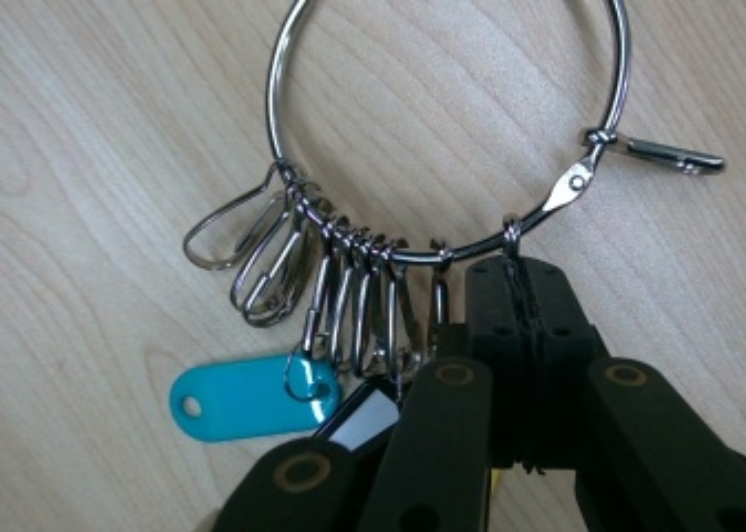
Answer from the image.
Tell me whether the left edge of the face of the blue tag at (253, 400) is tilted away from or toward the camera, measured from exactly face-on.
away
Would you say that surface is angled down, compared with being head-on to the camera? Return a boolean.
true
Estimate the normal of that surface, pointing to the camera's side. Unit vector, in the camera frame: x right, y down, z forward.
[-0.22, 0.12, -0.97]
